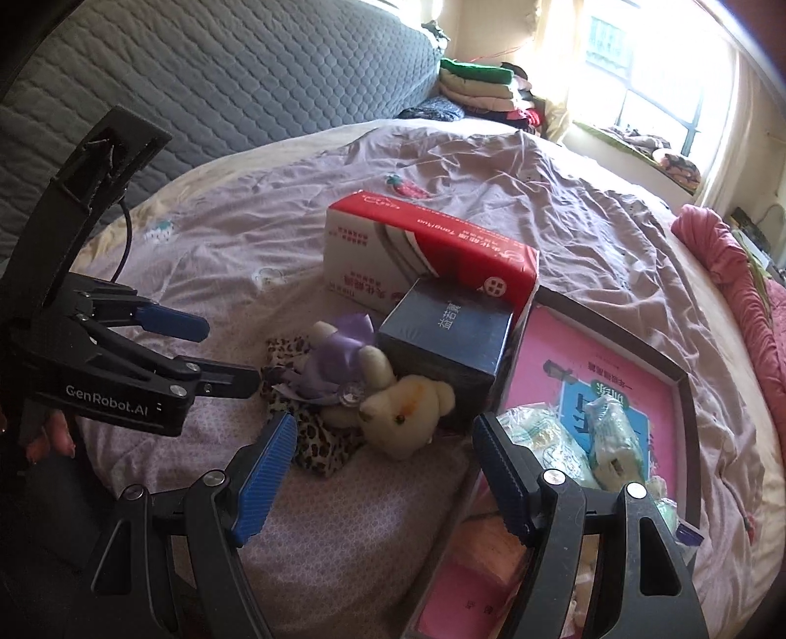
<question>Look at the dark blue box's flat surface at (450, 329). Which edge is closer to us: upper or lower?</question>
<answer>Lower.</answer>
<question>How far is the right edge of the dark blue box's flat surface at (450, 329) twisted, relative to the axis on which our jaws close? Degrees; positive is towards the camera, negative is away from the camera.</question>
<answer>-2</answer>
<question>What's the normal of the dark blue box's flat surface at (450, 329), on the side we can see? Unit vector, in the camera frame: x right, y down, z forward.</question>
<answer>(0.06, -0.74, -0.67)</answer>
